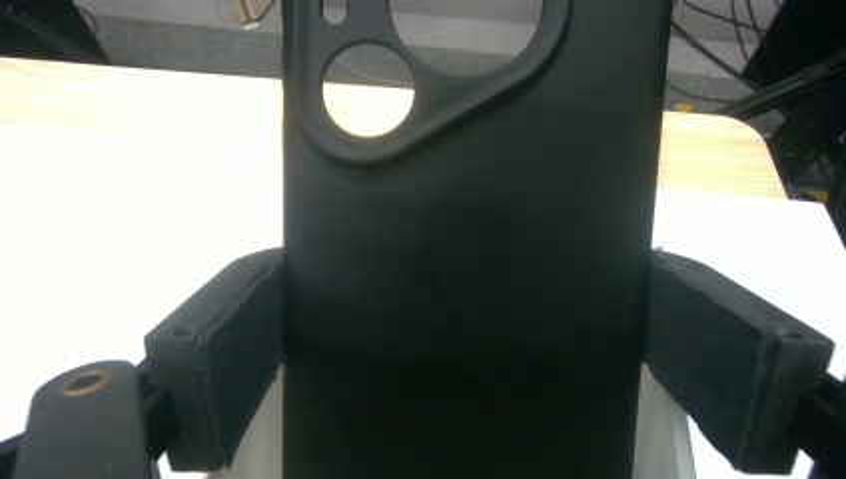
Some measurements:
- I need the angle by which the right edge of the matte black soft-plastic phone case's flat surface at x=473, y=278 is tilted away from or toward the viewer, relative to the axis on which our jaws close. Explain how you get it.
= Normal (right, down, forward): x=-0.01, y=0.09, z=-1.00
Line between the fingertips: x=1.00, y=0.01, z=0.01
Result: Toward by 1°.
